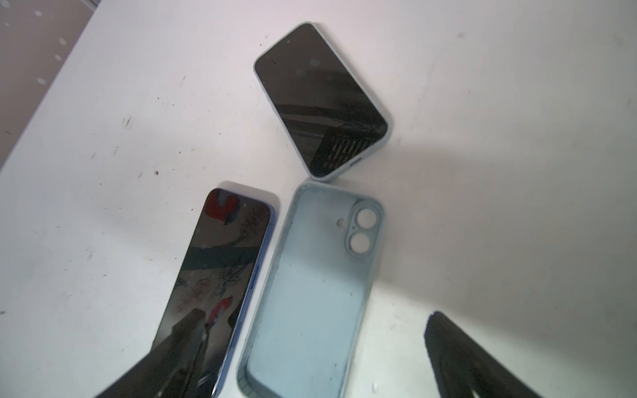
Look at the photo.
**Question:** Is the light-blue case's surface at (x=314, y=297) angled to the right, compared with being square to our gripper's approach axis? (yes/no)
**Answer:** no

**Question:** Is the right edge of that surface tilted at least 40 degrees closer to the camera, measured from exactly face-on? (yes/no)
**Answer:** no

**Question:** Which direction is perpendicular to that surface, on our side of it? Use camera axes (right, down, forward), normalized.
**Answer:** [-0.28, -0.24, -0.93]

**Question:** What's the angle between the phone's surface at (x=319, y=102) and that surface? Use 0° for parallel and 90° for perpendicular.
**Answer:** 1 degree

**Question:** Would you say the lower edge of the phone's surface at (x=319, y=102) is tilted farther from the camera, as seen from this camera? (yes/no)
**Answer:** no

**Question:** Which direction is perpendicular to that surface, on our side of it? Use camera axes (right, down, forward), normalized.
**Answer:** [-0.27, -0.25, -0.93]

